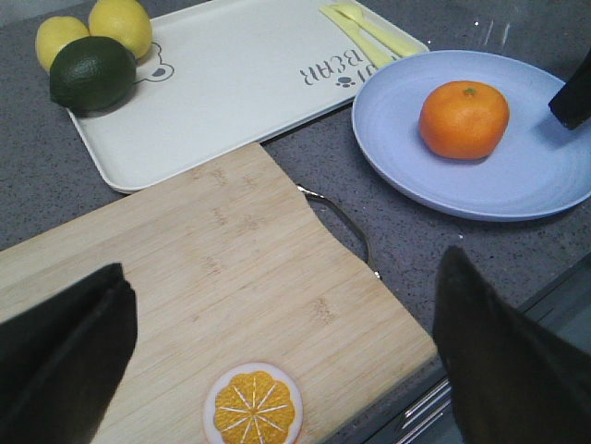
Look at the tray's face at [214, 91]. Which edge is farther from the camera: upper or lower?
the upper edge
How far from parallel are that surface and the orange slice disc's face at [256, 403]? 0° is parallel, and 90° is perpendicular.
1°
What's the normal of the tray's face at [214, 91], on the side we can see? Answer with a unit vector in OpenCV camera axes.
x=-0.01, y=-0.61, z=-0.79
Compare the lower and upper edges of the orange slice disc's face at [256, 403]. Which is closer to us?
the lower edge
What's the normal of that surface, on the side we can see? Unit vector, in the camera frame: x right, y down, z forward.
x=0.00, y=-0.61, z=-0.79
